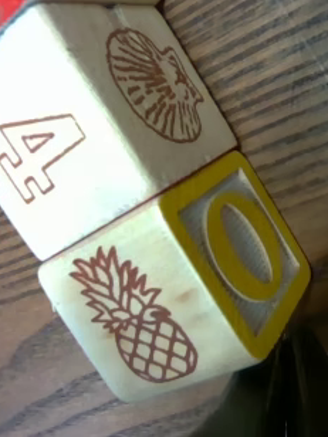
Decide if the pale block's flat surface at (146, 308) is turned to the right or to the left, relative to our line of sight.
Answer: left
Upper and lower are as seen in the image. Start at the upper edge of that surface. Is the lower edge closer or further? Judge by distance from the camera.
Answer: further
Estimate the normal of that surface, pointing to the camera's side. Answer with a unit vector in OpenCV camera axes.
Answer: x=-0.51, y=0.36, z=-0.78
